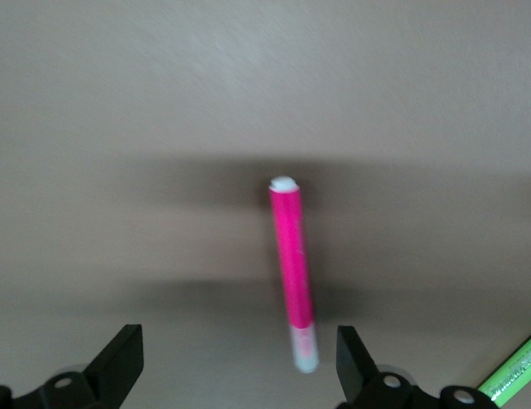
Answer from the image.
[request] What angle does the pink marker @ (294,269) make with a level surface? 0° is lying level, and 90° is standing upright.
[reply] 1°
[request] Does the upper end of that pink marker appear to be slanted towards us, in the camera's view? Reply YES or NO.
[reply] YES
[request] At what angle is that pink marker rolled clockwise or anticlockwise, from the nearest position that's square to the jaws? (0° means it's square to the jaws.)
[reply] 7° anticlockwise
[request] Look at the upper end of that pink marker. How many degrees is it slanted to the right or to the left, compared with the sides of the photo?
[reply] 7° left
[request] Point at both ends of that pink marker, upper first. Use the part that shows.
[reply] (283,176) and (306,373)
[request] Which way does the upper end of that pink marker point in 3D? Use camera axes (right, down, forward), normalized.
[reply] (-0.13, -0.95, -0.28)
